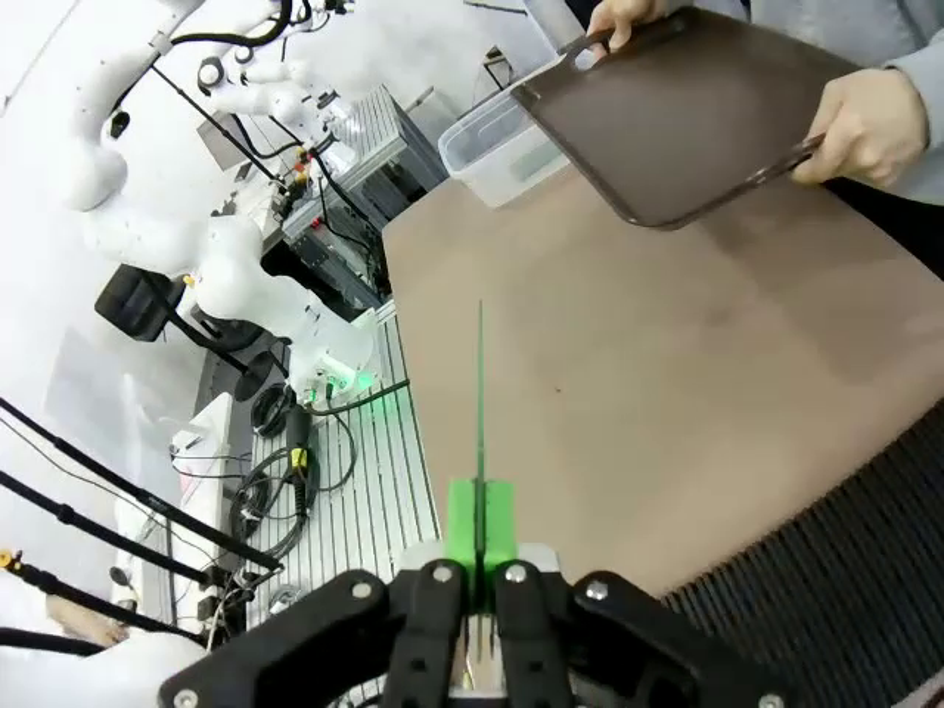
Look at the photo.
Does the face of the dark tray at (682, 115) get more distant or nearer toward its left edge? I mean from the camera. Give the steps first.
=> Normal (right, down, forward): x=-0.52, y=-0.56, z=-0.64
Result: More distant.
